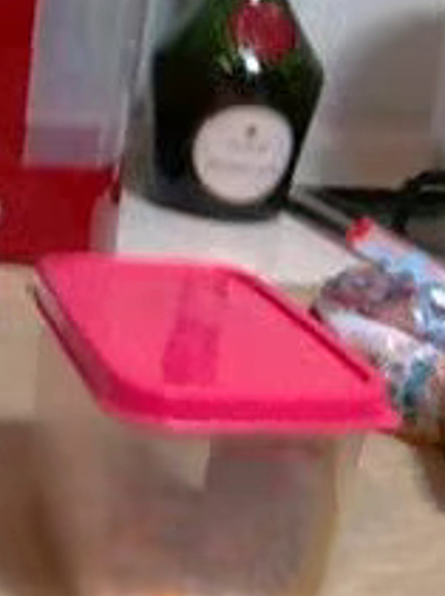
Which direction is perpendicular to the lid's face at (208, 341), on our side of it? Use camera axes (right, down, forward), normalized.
x=0.16, y=-0.94, z=-0.30
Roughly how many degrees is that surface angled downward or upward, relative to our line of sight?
Up by 70 deg.
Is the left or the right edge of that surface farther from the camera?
Right.
